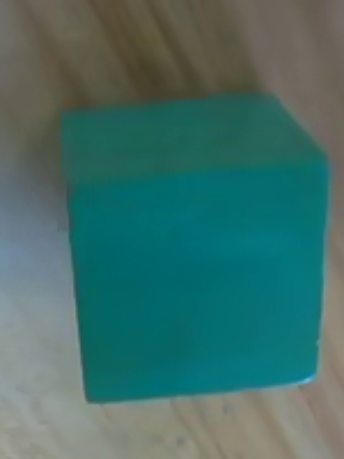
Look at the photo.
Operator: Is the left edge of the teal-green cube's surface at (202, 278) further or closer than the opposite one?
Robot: closer
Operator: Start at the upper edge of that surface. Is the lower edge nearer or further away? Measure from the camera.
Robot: further away
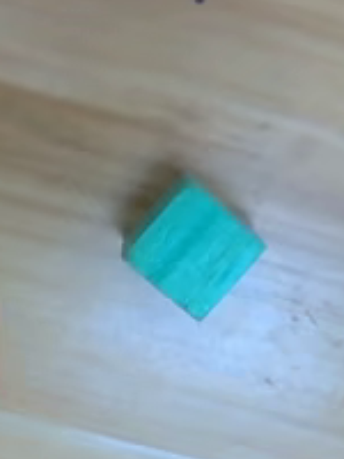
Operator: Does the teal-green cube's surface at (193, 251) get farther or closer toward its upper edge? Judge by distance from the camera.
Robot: closer
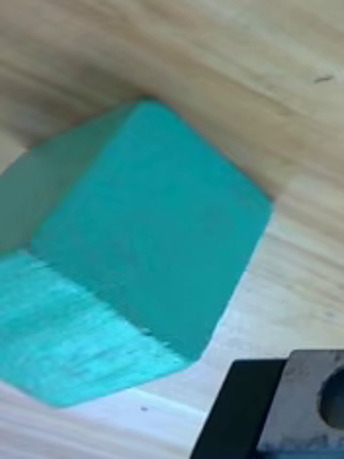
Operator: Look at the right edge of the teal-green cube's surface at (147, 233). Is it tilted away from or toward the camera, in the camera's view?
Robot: away
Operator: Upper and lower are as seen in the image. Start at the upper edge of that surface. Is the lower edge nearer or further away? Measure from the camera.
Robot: nearer
